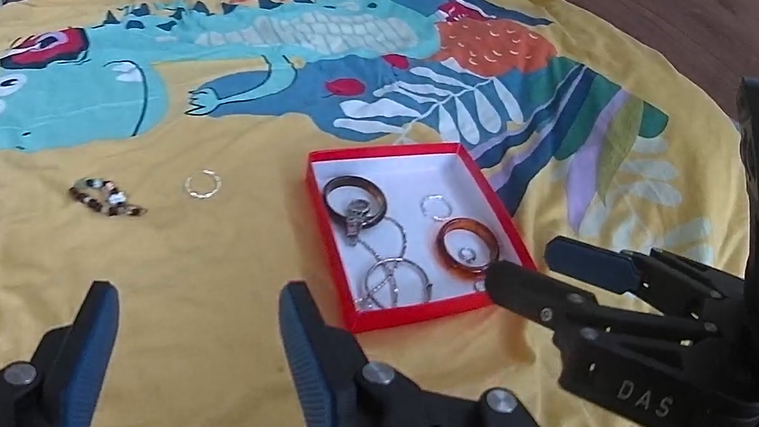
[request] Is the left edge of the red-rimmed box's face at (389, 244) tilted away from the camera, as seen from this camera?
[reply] no
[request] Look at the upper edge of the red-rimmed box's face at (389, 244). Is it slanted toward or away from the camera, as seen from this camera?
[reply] away
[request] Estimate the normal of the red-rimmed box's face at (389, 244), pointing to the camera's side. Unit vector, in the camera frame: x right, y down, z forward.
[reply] [0.22, -0.68, -0.70]
